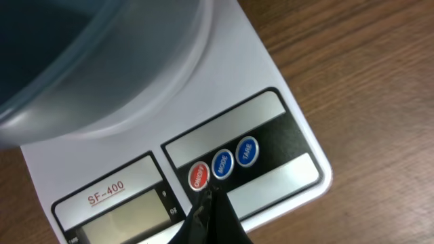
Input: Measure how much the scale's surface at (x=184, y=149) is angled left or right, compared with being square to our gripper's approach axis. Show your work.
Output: Normal (right, down, forward): x=-0.09, y=-0.01, z=-1.00
Fingers: x=0.00, y=-0.44, z=0.90
Result: 6 degrees left
